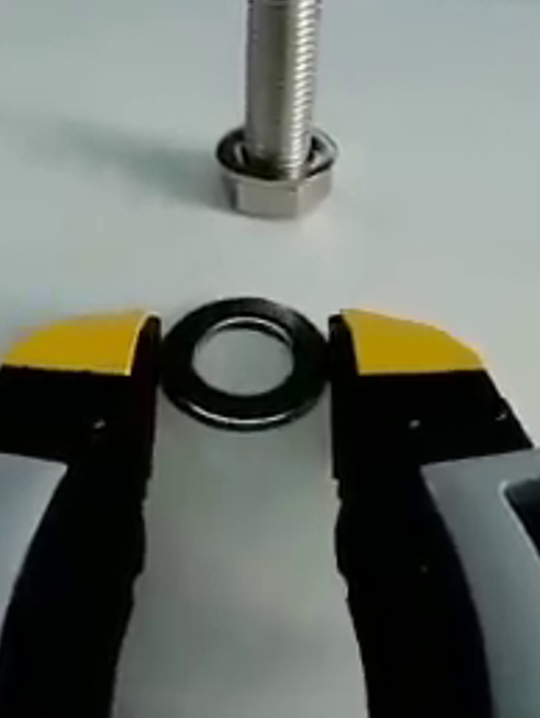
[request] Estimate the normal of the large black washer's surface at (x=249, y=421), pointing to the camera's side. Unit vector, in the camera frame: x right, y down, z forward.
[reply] [0.05, -0.55, -0.83]
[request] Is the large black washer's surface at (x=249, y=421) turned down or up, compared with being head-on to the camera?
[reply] up
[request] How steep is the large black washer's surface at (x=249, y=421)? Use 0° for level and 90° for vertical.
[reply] 5 degrees
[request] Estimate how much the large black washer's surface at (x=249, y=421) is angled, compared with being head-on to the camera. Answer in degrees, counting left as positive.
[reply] -2
